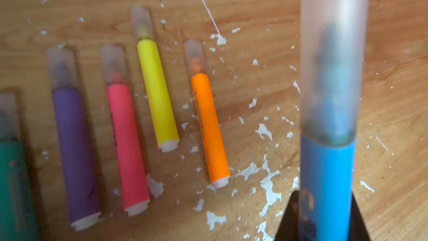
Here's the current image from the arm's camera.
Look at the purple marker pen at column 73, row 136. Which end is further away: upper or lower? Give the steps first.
Ends: upper column 60, row 47; lower column 86, row 228
Axis, lower to upper (right, down, forward): x=-0.31, y=-0.92, z=0.24
Result: upper
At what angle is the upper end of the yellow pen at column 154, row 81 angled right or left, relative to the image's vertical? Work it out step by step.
Ends: upper column 137, row 7; lower column 171, row 150
Result: 13 degrees left
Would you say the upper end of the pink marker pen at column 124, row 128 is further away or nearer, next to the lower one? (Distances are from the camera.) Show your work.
Ends: upper column 109, row 44; lower column 139, row 213
Axis, lower to upper (right, down, forward): x=-0.28, y=-0.93, z=0.22
Result: further away
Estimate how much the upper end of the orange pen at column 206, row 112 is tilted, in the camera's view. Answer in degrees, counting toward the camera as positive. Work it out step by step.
Ends: upper column 190, row 39; lower column 222, row 186
Axis, lower to upper (right, down, forward): x=-0.24, y=-0.94, z=0.26
Result: -19
